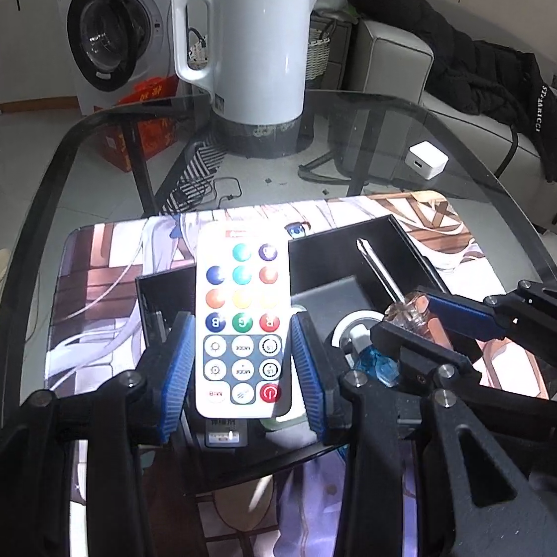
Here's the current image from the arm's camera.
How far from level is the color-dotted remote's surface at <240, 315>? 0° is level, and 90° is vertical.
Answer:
22 degrees
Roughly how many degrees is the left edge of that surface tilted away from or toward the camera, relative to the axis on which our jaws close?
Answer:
0 degrees
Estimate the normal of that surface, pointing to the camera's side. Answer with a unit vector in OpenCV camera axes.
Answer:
[0.12, -0.19, -0.97]
